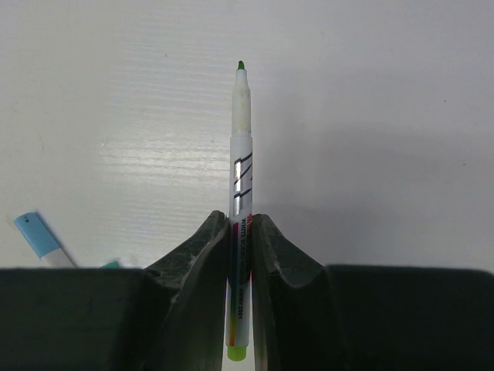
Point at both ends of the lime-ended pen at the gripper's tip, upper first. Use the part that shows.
(241, 61) and (238, 360)
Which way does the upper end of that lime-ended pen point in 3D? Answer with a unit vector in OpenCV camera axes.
x=0.01, y=-0.99, z=0.13
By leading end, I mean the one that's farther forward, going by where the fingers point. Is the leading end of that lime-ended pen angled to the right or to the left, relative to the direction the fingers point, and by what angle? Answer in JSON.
{"direction": "none", "degrees": 0}
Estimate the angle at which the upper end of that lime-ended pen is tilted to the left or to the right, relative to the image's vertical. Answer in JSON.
{"direction": "right", "degrees": 1}
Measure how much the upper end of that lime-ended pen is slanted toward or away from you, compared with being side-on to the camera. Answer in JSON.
{"direction": "away", "degrees": 4}
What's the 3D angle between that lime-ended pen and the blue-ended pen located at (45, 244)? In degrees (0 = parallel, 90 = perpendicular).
41°
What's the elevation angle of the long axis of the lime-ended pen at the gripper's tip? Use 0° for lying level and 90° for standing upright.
10°
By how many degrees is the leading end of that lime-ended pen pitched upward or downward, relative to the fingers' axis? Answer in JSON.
{"direction": "up", "degrees": 32}
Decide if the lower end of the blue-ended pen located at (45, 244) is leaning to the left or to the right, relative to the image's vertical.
right
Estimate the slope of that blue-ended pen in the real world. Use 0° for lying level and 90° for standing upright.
0°
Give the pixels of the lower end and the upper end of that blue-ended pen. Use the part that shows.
(67, 272) and (21, 215)
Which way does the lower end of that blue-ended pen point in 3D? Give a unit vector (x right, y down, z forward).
x=0.64, y=0.76, z=-0.01
